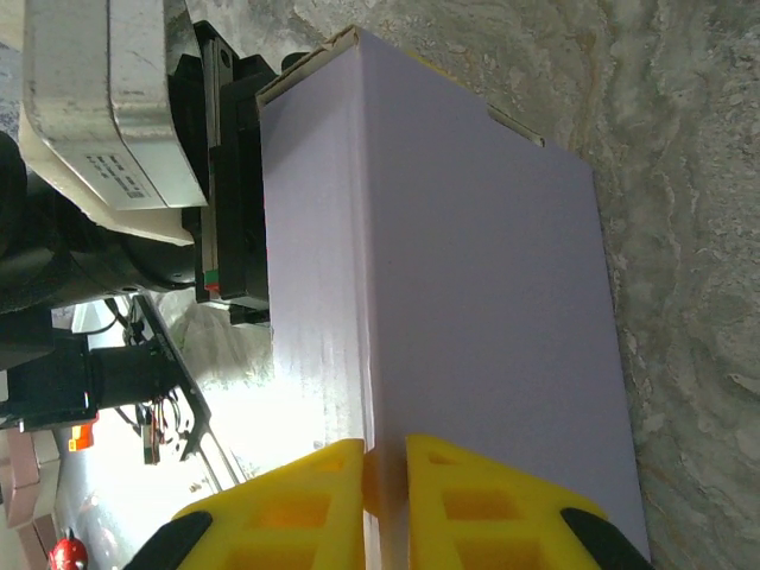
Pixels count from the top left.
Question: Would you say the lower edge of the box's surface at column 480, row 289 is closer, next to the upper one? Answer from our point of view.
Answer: yep

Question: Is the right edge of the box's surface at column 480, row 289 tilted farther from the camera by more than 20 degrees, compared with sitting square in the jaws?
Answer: yep

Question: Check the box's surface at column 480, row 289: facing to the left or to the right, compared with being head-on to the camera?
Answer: to the right

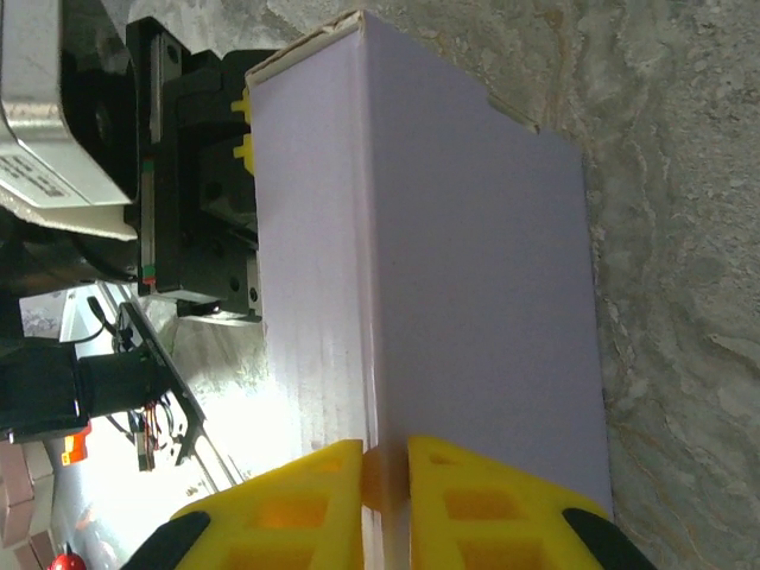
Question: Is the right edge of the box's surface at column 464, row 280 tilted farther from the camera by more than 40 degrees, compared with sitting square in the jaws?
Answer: yep

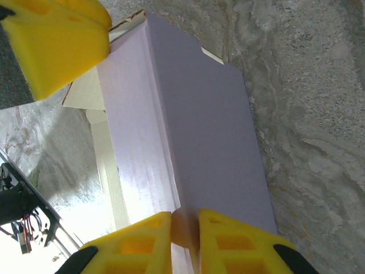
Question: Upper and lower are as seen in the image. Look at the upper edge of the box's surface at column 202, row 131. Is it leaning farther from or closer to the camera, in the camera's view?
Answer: farther from the camera

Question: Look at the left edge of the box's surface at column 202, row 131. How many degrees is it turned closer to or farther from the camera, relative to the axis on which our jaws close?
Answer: closer to the camera by 57 degrees

